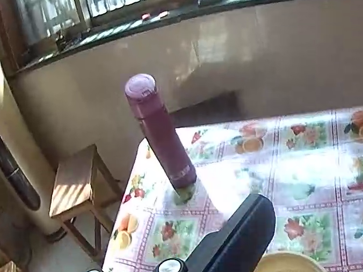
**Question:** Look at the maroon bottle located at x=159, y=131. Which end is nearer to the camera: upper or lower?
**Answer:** the upper end

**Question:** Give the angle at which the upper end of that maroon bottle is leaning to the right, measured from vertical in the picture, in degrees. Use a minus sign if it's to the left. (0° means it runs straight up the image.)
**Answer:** -25

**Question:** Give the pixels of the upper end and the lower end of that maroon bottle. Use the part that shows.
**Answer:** x=136, y=74 and x=188, y=186

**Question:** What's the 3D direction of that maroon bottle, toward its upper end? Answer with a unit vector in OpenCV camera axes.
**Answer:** [-0.38, -0.77, -0.52]

